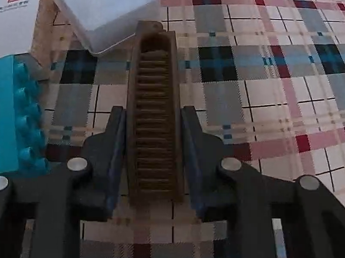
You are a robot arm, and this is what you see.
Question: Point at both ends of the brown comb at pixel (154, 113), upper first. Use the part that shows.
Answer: (155, 21) and (152, 204)

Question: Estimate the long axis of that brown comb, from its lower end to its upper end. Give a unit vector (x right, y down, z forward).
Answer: [-0.02, -0.94, 0.35]

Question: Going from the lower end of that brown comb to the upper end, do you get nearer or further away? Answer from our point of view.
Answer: Further away.

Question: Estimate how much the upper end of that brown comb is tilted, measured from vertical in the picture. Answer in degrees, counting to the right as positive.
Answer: 1

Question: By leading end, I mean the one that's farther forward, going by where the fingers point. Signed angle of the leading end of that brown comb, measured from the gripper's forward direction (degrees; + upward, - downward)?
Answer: 36

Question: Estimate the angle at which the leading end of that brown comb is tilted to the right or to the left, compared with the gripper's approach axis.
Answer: Right by 2 degrees.

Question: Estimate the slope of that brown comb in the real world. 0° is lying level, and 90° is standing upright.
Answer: 1 degree.

